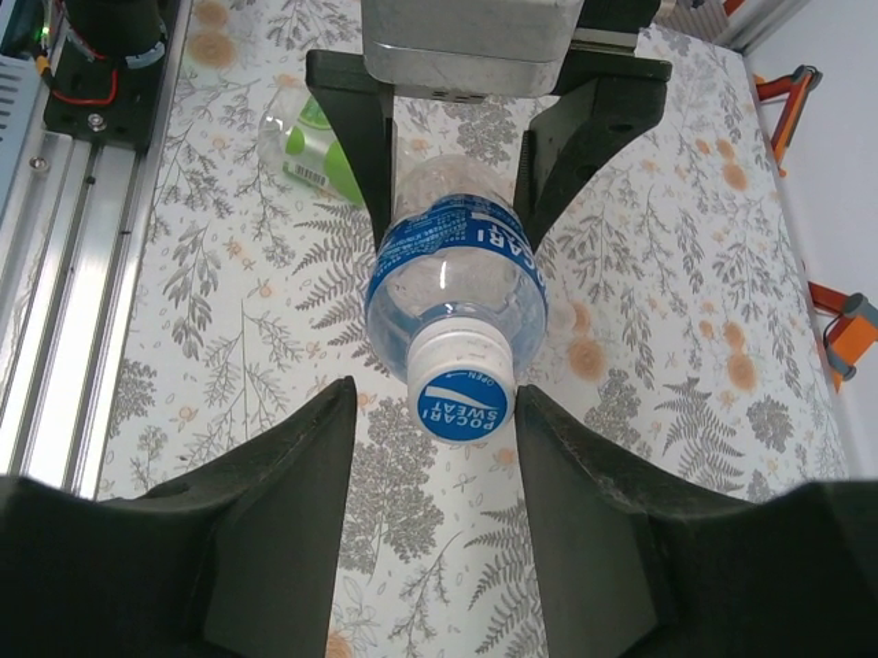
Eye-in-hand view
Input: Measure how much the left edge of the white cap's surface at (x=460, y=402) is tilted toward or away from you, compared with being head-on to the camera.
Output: 3° toward
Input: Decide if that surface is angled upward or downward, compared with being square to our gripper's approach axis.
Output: Up
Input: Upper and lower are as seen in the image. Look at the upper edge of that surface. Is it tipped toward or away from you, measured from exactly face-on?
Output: Toward
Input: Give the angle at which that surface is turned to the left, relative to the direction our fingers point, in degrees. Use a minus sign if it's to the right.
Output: -1
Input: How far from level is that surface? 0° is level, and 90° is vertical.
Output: 48°
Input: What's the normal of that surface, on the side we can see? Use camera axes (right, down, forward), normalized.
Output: x=0.01, y=0.42, z=-0.91
